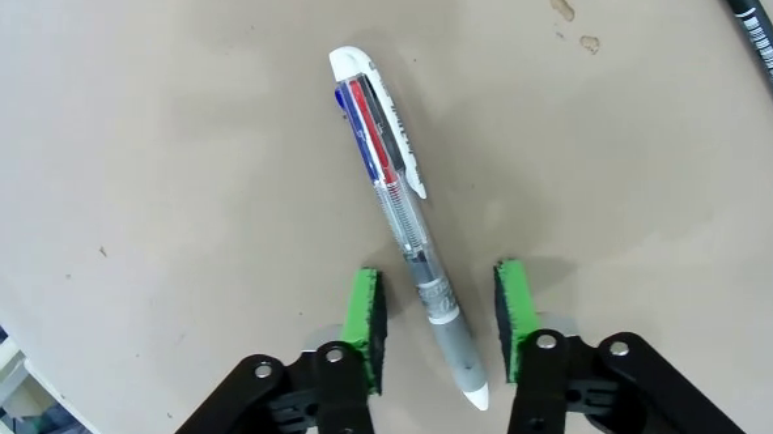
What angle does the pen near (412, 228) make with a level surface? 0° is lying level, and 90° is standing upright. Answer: 1°
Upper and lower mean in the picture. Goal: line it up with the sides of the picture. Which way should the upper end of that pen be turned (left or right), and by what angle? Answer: turn it 20° right
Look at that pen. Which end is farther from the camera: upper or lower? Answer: the lower end
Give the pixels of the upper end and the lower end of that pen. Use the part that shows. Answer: (345, 45) and (481, 410)
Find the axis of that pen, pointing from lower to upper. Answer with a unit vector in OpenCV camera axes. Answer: (-0.34, -0.87, -0.35)
